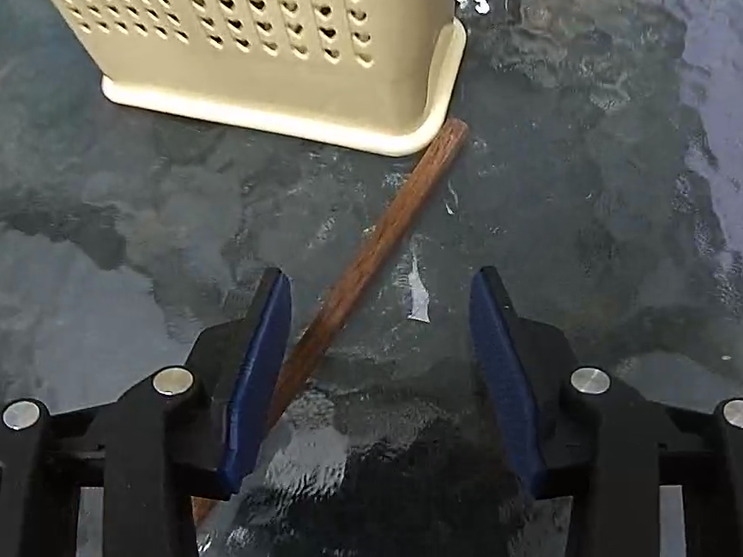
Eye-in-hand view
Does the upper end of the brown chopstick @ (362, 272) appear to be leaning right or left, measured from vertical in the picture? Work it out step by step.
Ends: upper (459, 119); lower (261, 422)
Result: Right.
